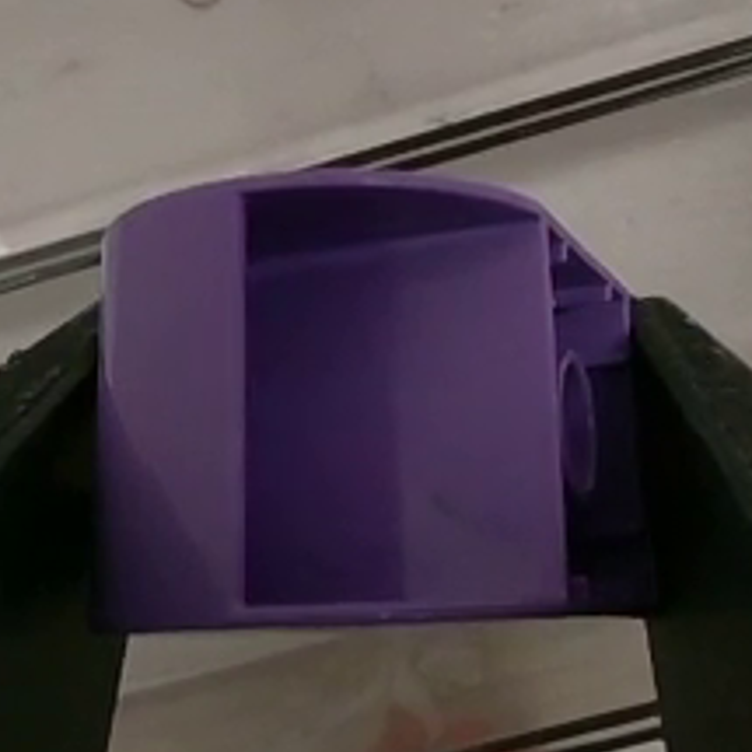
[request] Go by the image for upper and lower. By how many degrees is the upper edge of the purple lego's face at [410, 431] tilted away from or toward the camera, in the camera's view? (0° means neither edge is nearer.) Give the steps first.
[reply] Normal (right, down, forward): (-0.13, -0.11, -0.99)
Result: 4 degrees away
